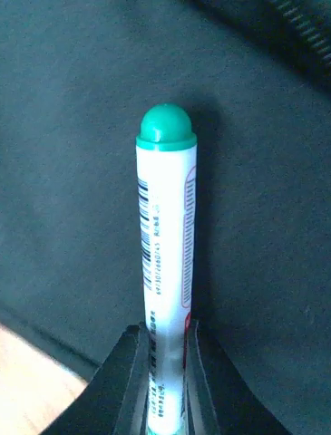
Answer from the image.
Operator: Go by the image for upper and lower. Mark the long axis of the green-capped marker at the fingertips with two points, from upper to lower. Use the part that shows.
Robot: (165,104) and (167,434)
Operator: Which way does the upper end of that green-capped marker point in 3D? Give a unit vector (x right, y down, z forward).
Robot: [-0.01, -0.92, -0.39]
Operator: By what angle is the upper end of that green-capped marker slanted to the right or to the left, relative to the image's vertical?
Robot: 0 deg.
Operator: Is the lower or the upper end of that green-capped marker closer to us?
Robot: Upper.
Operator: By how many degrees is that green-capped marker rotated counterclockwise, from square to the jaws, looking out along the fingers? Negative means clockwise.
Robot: 1
